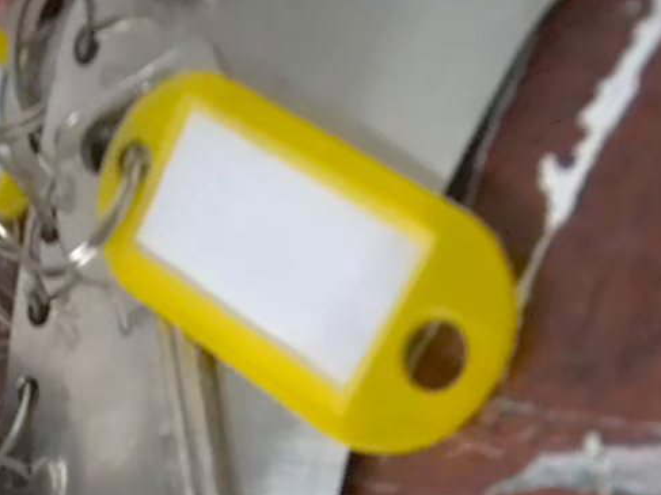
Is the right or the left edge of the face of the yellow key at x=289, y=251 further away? the left edge
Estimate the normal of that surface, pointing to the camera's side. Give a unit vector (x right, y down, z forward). [-0.38, -0.25, -0.89]
